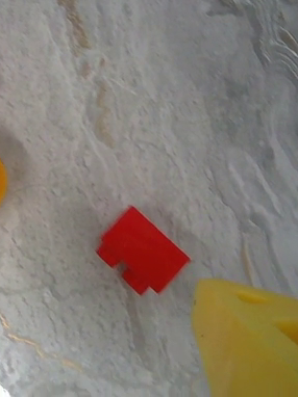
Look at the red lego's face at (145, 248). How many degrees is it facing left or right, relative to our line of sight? 6° right.
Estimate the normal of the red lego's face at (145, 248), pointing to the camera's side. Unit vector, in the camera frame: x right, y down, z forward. x=0.12, y=-0.04, z=-0.99
